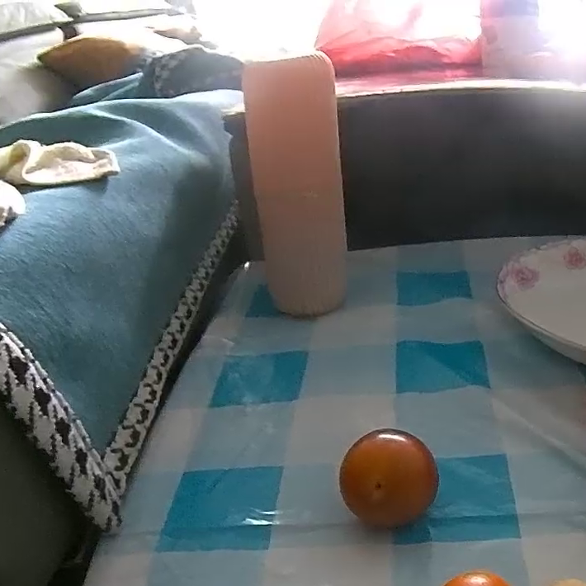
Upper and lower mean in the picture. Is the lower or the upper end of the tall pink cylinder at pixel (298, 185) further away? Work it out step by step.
Ends: upper (286, 56); lower (314, 315)
Axis, lower to upper (right, down, forward): x=-0.15, y=-0.91, z=-0.40
Result: lower
